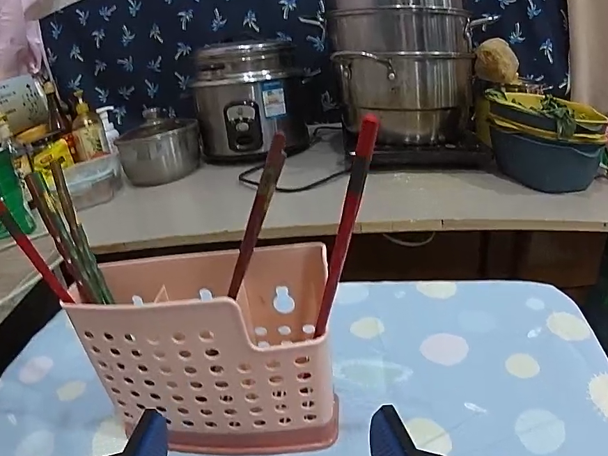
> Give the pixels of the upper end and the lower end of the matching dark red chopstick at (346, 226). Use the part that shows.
(372, 115) and (317, 338)
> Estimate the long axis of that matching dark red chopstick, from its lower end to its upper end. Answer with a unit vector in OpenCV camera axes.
x=0.15, y=-0.84, z=-0.52
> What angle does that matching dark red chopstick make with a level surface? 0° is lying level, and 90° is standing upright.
73 deg
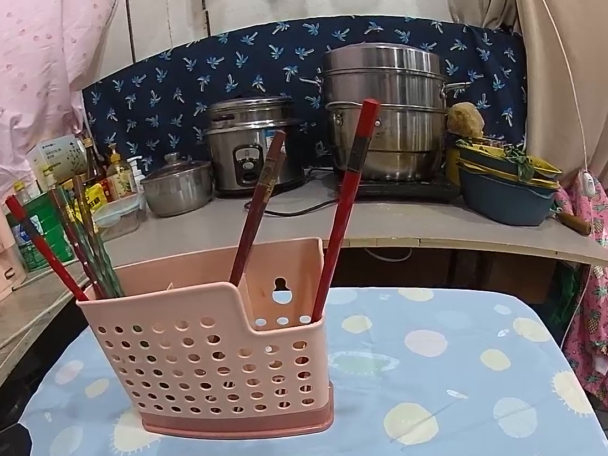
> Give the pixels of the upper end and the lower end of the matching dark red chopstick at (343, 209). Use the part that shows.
(372, 99) and (314, 322)
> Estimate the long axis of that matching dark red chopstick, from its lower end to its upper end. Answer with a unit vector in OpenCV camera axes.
x=0.17, y=-0.89, z=-0.43
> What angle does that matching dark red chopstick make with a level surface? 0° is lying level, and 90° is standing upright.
73 deg
